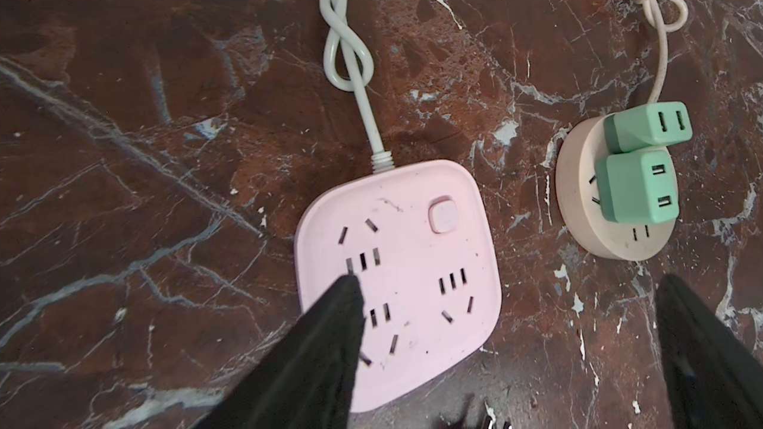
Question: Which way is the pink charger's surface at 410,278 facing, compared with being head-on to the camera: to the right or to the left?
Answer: Right.

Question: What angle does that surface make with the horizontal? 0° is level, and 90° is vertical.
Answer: 0 deg.

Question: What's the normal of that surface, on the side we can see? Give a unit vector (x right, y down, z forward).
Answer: [0.22, 0.03, -0.98]

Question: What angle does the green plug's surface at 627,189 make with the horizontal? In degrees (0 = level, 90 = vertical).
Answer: 89 deg.

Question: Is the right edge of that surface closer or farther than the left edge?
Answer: Closer.

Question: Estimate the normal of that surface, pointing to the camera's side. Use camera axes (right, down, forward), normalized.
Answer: [-0.97, 0.11, -0.23]

